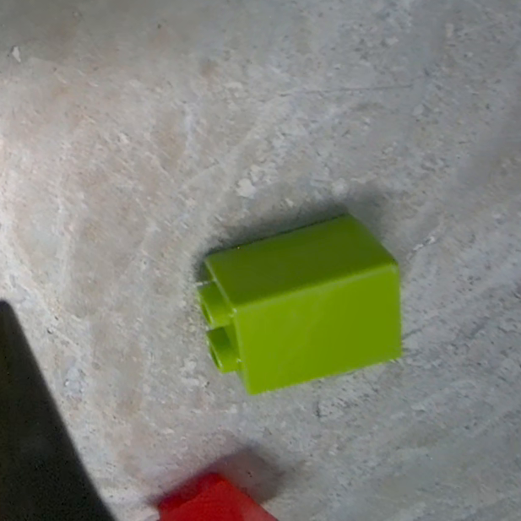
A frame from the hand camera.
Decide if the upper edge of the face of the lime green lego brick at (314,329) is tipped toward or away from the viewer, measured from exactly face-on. toward
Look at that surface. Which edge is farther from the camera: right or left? right
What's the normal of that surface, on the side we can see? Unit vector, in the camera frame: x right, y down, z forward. [0.46, 0.64, -0.61]
